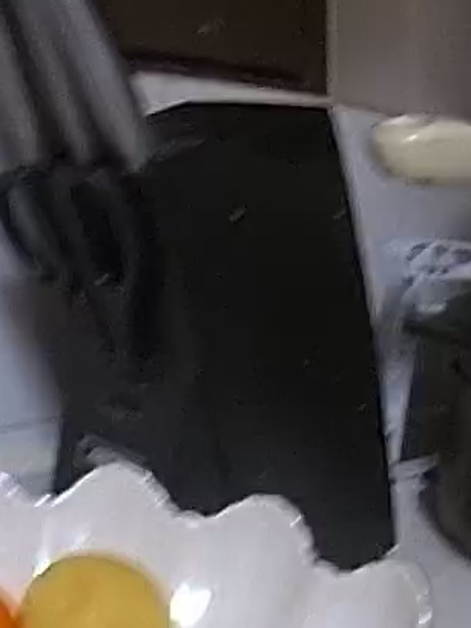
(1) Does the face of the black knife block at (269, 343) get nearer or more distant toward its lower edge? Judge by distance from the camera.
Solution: More distant
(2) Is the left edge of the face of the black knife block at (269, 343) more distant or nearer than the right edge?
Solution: Nearer
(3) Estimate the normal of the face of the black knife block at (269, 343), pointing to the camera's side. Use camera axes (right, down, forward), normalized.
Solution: [0.68, 0.16, -0.72]
